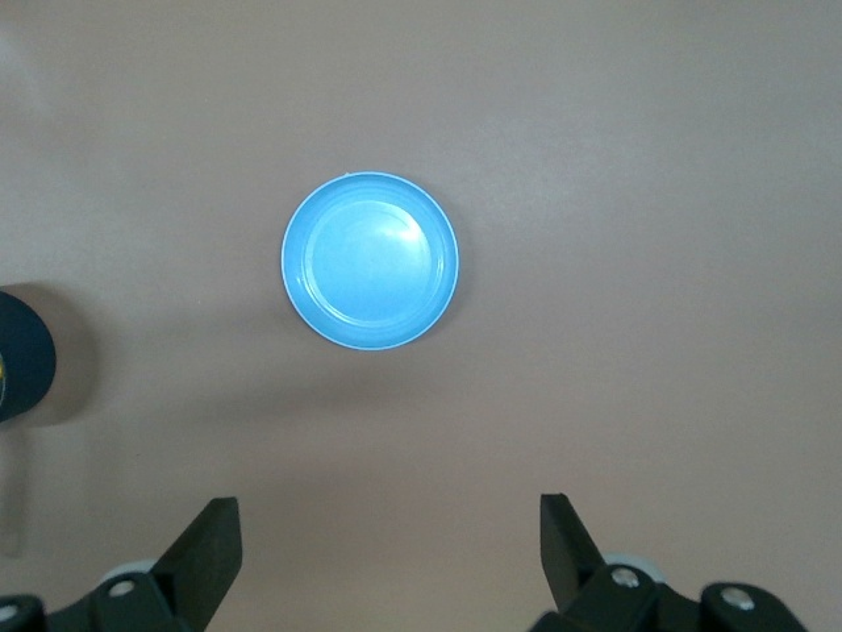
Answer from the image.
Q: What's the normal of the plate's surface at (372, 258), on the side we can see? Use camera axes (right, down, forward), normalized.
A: x=-0.01, y=0.13, z=-0.99
